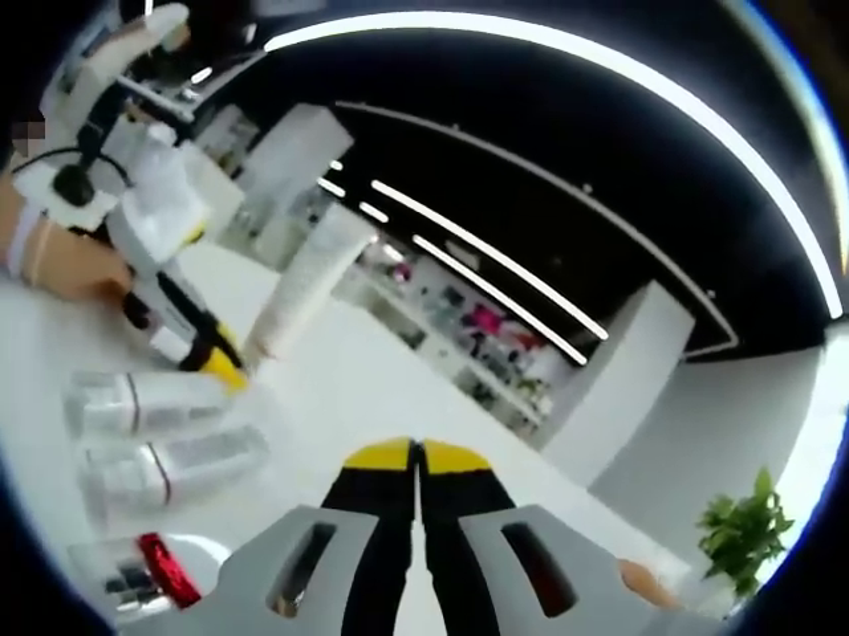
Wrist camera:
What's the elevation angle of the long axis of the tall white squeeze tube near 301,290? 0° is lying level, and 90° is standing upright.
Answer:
89°.
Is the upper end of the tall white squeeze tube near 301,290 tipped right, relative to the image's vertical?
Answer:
Yes.
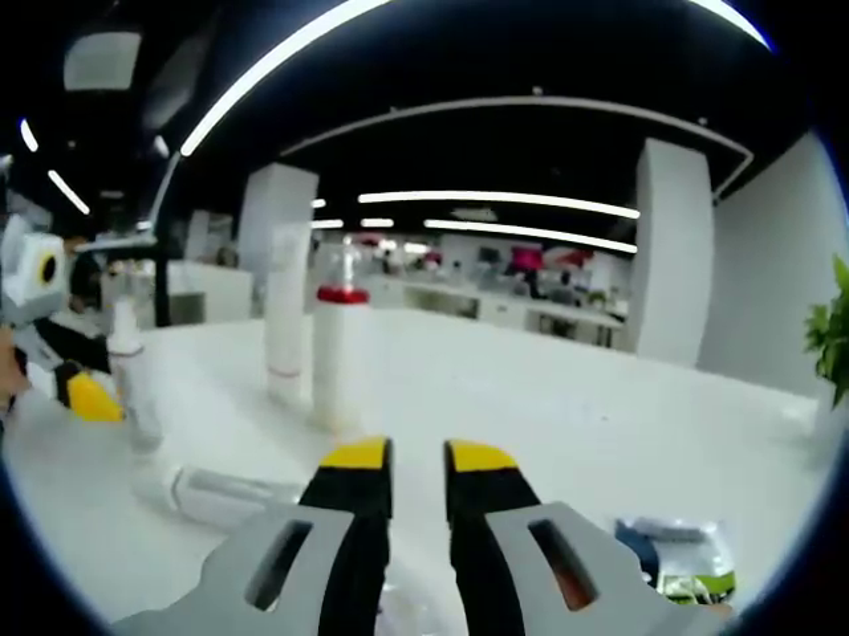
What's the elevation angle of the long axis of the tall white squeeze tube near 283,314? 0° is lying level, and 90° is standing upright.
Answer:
88°.
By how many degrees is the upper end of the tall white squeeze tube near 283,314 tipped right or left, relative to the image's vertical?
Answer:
2° right.
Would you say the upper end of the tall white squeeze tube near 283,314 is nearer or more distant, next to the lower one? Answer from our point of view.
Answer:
Nearer.
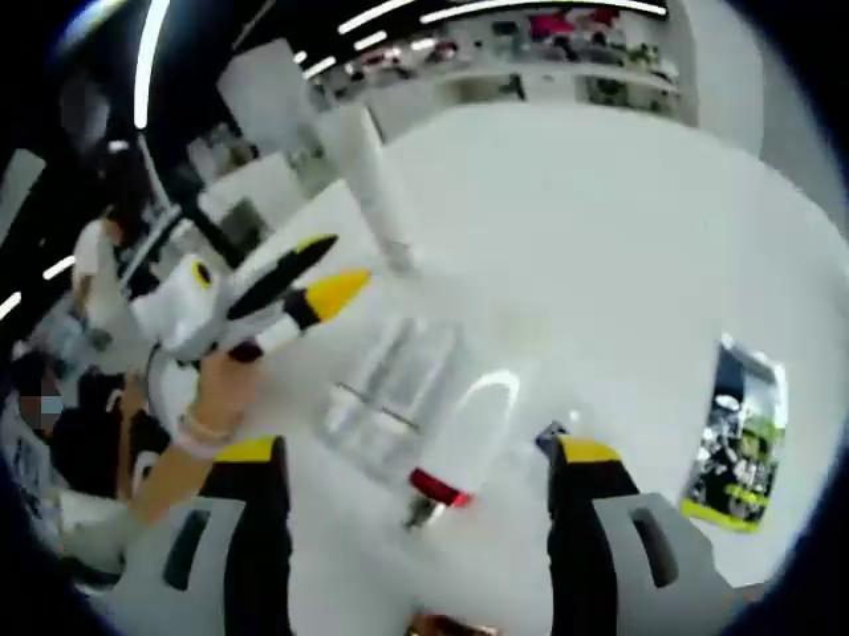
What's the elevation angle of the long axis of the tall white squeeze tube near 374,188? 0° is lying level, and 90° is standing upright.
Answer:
87°.
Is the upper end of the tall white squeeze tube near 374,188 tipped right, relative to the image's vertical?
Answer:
No.
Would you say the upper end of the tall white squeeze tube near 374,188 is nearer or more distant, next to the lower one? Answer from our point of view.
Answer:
Nearer.
